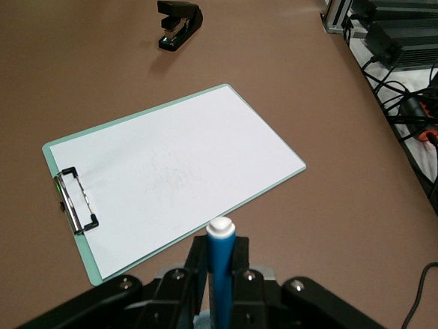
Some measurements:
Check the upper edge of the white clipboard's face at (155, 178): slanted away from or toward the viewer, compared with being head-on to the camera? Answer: away
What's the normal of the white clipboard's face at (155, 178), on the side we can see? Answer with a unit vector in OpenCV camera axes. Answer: (0.06, -0.61, -0.79)
